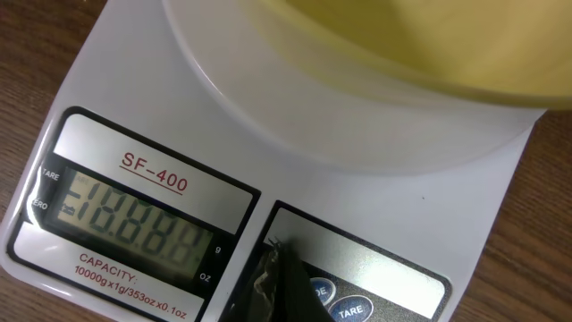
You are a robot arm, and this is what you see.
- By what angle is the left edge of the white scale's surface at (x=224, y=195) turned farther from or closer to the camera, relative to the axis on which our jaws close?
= Closer to the camera by 1 degree.
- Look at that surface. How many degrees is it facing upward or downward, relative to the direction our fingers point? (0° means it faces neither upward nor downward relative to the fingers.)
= Upward by 24 degrees.
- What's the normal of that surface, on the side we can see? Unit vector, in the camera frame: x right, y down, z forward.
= [0.03, 0.04, -1.00]
